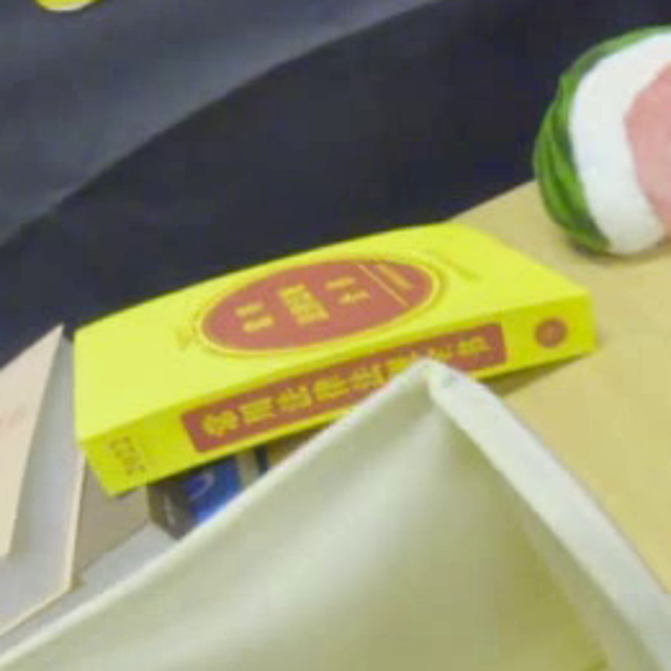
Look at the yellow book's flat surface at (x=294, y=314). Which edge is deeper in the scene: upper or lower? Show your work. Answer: Normal (right, down, forward): [-0.23, -0.87, -0.44]
Result: upper
